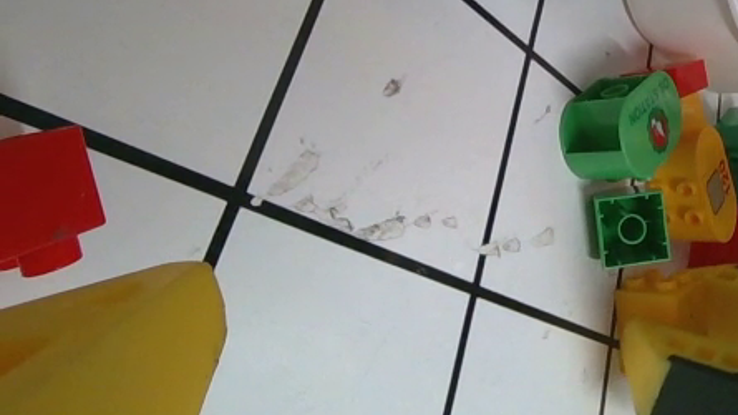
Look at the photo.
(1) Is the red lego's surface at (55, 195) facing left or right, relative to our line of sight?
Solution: right
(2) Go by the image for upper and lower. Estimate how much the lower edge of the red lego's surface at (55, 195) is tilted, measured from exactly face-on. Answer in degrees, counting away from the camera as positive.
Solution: 1
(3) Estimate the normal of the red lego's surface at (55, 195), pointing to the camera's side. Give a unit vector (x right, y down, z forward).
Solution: x=0.60, y=0.03, z=-0.80
